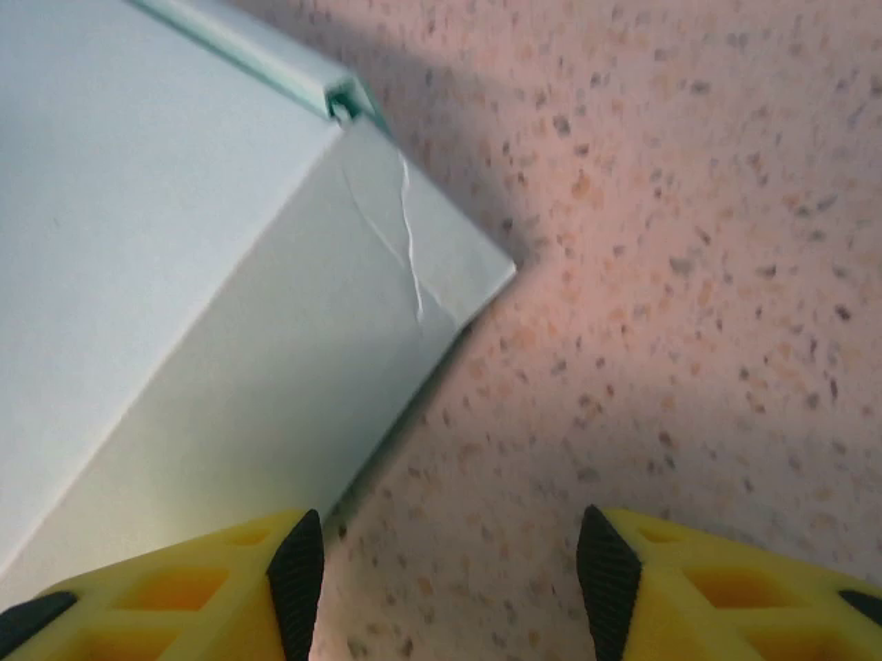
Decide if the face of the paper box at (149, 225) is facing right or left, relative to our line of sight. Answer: Left
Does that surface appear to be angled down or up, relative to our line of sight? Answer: Up
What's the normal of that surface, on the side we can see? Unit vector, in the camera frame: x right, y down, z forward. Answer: x=-0.24, y=-0.28, z=-0.93
